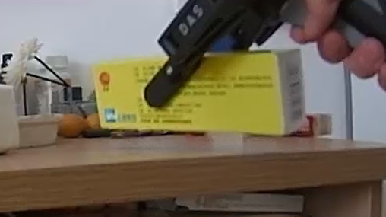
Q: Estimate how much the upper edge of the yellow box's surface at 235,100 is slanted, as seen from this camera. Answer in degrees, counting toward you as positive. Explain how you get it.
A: Normal (right, down, forward): x=-0.49, y=0.27, z=-0.83
Result: 16
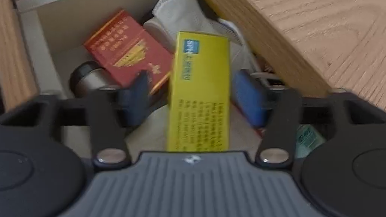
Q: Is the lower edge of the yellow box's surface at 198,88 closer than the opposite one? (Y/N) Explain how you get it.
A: Normal (right, down, forward): x=0.12, y=-0.26, z=-0.96
Result: Y
